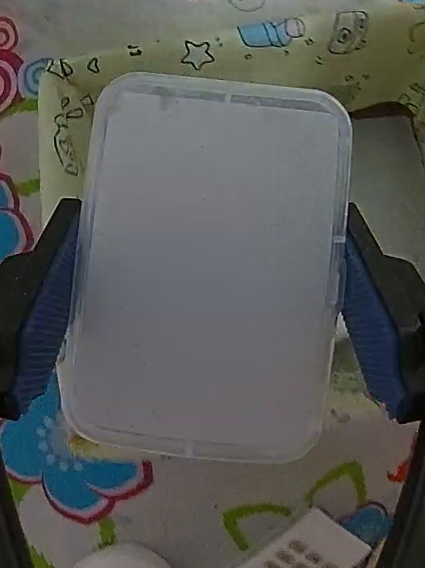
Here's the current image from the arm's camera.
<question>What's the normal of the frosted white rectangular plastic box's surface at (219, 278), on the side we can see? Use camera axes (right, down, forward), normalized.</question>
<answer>x=0.05, y=0.12, z=-0.99</answer>
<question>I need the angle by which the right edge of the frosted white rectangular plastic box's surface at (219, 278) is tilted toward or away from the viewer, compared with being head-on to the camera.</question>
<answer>Away by 4°</answer>
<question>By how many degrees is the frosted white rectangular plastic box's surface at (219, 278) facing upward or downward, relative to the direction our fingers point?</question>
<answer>Up by 32°</answer>
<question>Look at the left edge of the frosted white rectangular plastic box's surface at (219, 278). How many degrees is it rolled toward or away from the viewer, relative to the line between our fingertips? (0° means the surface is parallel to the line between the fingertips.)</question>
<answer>Toward by 1°</answer>
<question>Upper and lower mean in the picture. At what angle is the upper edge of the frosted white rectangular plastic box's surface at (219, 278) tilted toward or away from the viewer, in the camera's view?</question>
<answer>Toward by 6°</answer>
